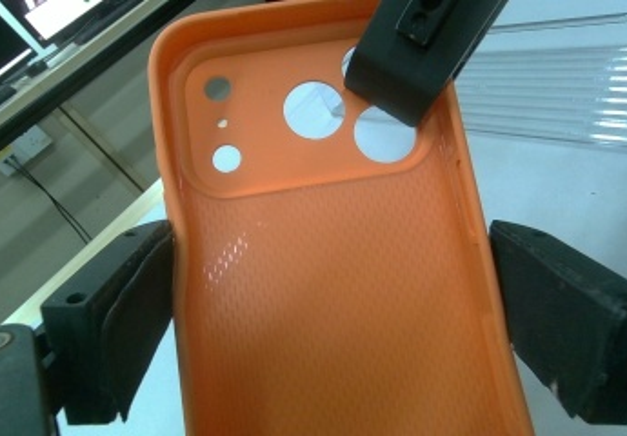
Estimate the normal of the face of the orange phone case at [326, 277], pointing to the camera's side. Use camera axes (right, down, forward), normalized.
x=0.04, y=-0.20, z=-0.98
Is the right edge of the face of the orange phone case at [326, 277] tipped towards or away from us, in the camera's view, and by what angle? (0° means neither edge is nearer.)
4° away
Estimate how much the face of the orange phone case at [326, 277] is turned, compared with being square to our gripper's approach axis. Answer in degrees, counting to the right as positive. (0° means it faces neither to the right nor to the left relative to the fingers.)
-1
